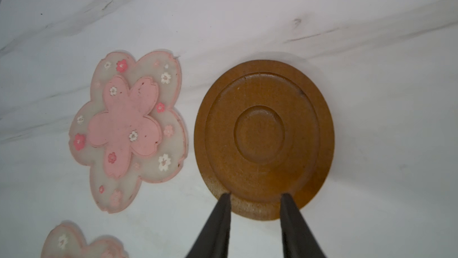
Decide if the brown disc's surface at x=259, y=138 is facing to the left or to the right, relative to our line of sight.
Left
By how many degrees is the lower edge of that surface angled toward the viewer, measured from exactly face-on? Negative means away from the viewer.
-3
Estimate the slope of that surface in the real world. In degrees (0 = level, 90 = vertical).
3°
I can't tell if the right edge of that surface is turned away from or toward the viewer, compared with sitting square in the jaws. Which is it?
Toward
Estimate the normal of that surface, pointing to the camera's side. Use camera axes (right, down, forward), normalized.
[-0.39, 0.00, -0.92]
